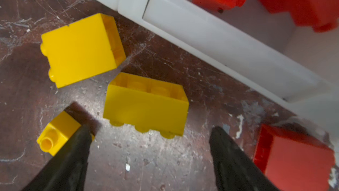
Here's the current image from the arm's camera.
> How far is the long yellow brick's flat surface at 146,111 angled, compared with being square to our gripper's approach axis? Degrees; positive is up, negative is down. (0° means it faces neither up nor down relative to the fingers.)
26
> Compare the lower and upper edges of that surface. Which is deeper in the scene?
the lower edge
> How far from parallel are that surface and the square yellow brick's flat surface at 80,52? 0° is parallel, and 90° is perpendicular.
0°
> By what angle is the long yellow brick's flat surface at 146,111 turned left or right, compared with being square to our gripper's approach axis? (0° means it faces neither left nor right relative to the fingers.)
5° left
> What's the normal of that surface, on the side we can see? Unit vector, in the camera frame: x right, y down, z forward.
x=0.04, y=0.33, z=-0.94
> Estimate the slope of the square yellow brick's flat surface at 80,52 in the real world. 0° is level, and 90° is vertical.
0°
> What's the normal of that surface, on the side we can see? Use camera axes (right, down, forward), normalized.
x=0.05, y=0.33, z=-0.94
